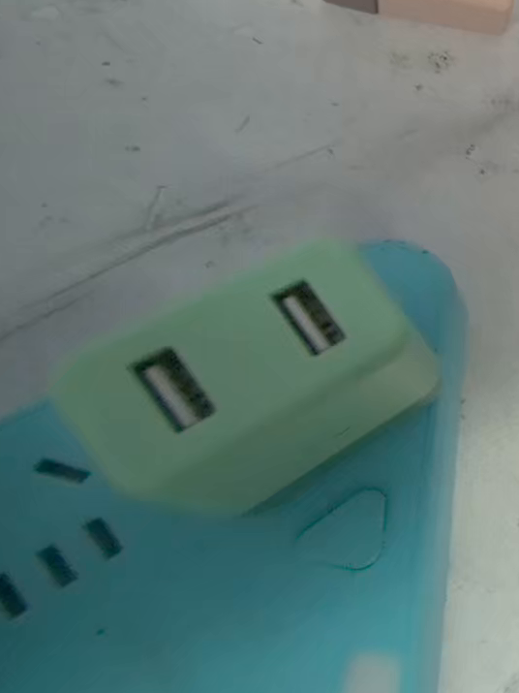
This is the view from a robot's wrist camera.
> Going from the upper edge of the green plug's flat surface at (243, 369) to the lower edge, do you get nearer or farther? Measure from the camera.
nearer
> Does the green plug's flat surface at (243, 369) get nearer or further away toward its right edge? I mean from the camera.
nearer
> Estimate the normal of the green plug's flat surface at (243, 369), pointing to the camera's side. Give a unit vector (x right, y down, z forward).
x=-0.24, y=-0.24, z=-0.94
